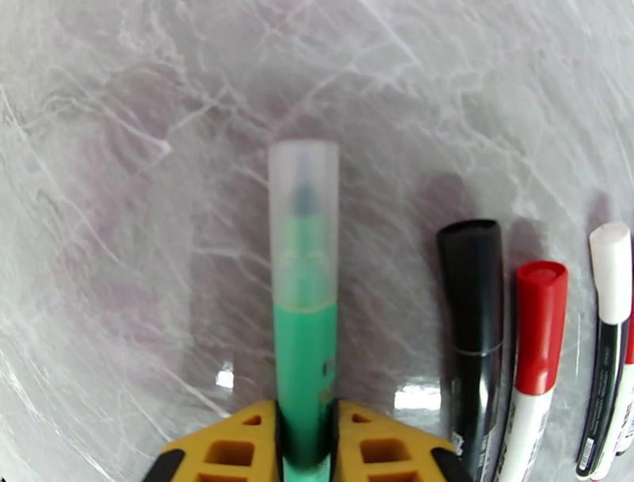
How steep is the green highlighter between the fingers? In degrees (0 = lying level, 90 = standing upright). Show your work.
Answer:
Ends: lower (306, 481); upper (306, 139)
Axis, upper to lower (right, down, forward): (-0.01, 0.99, 0.15)
Up: (-0.02, 0.18, -0.98)
Result: 2°
